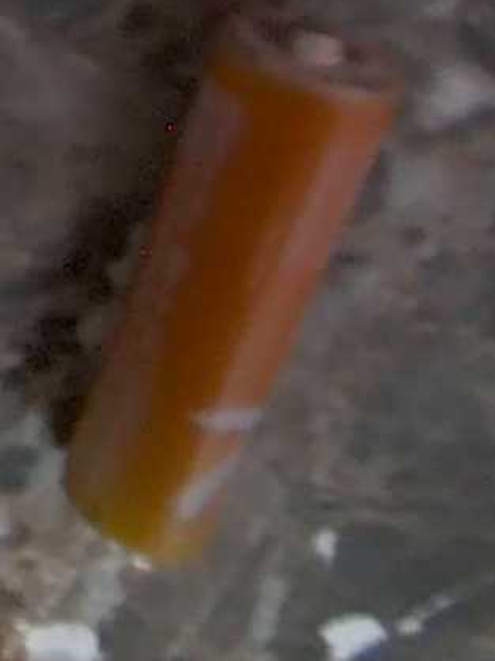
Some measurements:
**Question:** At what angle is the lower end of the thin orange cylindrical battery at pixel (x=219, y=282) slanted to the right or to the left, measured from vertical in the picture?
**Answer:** 22° to the left

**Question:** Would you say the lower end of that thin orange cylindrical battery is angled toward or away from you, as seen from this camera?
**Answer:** away from me

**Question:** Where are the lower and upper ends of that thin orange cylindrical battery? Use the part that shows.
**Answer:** (x=115, y=539) and (x=322, y=29)

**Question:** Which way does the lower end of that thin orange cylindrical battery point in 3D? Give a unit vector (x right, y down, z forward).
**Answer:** (-0.36, 0.75, 0.56)

